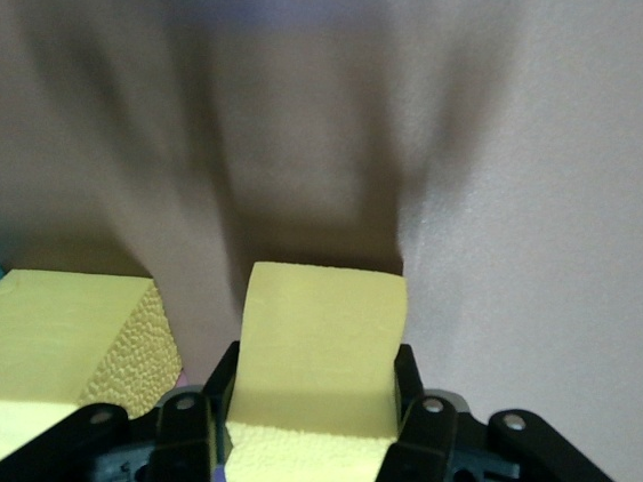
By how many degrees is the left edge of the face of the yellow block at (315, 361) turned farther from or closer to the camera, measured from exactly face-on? Farther from the camera by 1 degree.
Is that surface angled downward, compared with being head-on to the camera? Nope.
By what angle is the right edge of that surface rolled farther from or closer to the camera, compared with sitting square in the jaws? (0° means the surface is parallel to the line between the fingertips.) Farther from the camera by 3 degrees.
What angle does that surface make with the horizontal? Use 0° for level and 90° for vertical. 82 degrees.
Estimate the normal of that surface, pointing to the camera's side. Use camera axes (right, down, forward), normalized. [-0.01, -0.70, -0.71]
